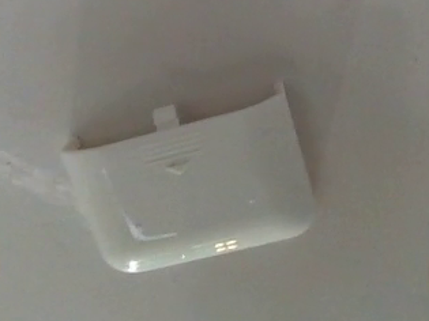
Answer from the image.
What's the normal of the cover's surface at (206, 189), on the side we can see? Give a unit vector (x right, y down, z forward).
(0.07, 0.39, -0.92)
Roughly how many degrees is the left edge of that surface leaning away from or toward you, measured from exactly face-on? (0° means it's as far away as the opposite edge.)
4° toward
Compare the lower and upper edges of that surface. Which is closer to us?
Upper
